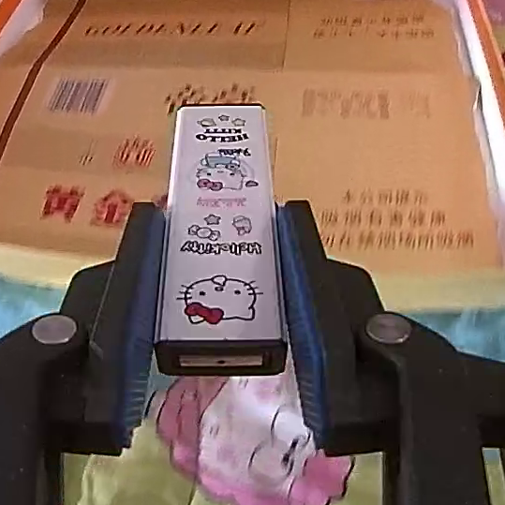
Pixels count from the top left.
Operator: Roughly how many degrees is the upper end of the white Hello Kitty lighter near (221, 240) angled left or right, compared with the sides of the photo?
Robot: Left by 1°.
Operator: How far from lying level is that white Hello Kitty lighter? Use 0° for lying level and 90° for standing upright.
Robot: 8°.
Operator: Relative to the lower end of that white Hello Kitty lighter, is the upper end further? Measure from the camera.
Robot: Yes.
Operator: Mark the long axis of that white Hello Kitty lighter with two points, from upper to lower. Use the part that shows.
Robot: (219, 104) and (222, 376)
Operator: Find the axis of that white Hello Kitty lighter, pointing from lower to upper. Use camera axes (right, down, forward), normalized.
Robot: [-0.05, -0.77, 0.63]
